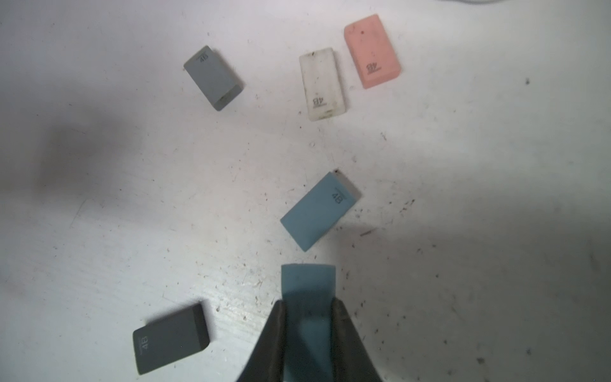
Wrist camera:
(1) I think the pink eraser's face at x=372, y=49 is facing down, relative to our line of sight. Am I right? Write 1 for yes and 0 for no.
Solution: 0
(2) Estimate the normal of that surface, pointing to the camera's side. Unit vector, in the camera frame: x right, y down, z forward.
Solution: x=-0.16, y=-0.16, z=-0.97
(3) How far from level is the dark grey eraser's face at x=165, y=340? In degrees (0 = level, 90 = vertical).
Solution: 1°
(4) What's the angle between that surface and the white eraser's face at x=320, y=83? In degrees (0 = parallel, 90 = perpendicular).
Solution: 1°
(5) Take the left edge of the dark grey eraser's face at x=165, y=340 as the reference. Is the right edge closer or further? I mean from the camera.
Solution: Closer
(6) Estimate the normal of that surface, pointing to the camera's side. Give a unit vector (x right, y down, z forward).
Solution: x=-0.14, y=-0.19, z=-0.97
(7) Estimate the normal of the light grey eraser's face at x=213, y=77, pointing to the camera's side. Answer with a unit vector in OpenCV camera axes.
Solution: x=-0.14, y=-0.16, z=-0.98
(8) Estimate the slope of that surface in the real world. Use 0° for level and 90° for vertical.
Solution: 1°
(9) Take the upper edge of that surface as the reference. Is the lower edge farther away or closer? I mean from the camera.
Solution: Closer
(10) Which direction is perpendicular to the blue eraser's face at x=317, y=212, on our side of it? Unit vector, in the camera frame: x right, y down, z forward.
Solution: x=-0.15, y=-0.16, z=-0.98
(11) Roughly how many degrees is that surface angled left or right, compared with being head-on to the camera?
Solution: Left by 5°
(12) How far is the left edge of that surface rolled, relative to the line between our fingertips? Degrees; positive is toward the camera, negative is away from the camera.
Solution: -8
